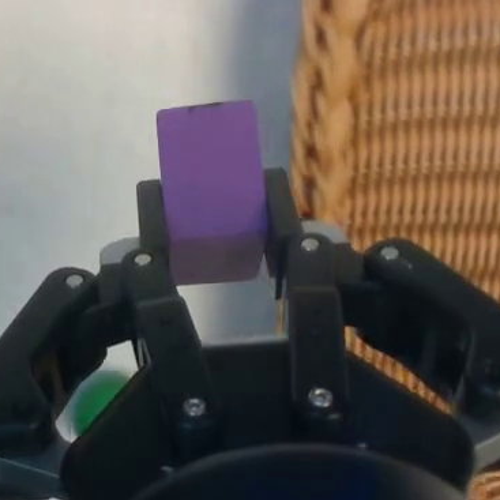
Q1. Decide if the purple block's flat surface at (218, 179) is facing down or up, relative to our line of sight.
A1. Up

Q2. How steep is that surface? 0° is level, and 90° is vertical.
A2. 41 deg

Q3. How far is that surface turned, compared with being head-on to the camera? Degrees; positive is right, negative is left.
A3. 4

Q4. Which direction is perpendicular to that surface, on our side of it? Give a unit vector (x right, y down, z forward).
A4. [0.11, -0.29, -0.95]

